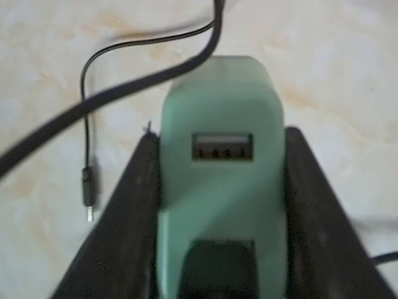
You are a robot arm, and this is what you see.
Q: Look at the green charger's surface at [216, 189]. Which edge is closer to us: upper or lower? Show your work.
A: Normal (right, down, forward): (-0.08, 0.33, -0.94)
Result: Upper
